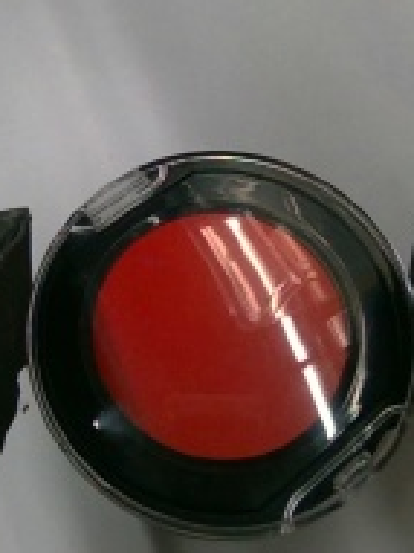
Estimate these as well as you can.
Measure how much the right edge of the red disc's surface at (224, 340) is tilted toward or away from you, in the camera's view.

away from me by 4 degrees

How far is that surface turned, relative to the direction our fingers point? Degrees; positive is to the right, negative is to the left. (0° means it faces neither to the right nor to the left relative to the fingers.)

-4

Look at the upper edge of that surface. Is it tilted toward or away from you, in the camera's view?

away from me

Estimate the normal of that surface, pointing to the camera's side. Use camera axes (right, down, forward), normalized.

x=0.03, y=-0.36, z=-0.93

